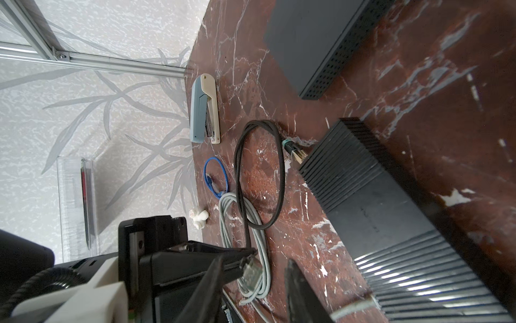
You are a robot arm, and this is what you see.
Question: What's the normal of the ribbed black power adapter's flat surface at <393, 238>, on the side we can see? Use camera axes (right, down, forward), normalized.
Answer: (-0.84, 0.10, -0.54)

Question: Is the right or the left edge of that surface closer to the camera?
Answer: the right edge

